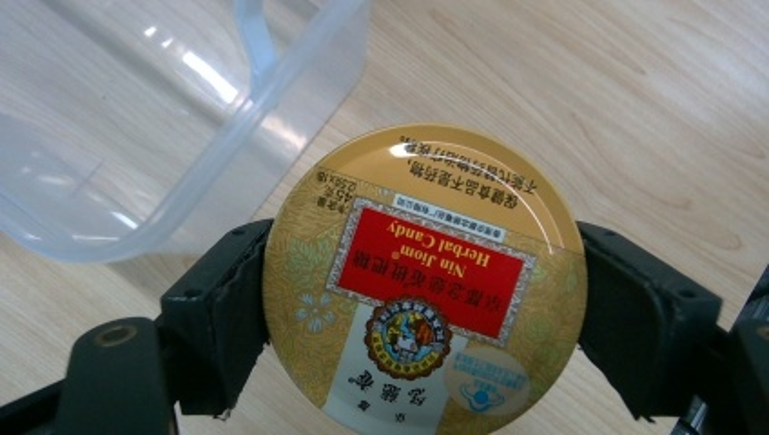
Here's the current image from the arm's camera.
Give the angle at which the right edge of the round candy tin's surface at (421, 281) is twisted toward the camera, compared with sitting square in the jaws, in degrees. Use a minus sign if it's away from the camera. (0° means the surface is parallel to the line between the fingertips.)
2

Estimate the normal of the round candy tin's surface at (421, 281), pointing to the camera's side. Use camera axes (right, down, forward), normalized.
x=-0.02, y=0.04, z=-1.00

